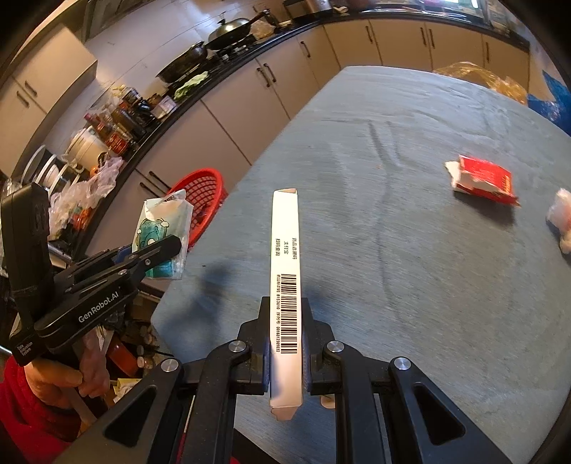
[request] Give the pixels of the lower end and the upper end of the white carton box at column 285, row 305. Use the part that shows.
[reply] column 285, row 420 and column 285, row 188
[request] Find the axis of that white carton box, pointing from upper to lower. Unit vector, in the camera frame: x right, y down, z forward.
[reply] [0.01, 0.90, -0.45]
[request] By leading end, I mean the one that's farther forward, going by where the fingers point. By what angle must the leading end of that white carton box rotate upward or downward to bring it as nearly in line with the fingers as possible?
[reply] Turn it down by 52 degrees.
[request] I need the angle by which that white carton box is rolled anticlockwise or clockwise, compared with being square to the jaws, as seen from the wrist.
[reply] 0 degrees.
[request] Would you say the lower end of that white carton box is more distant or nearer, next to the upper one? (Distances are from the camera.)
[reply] Nearer.
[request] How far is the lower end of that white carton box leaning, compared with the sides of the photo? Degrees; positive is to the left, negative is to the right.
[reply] 0
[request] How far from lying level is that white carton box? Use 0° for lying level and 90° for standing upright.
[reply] 5 degrees.
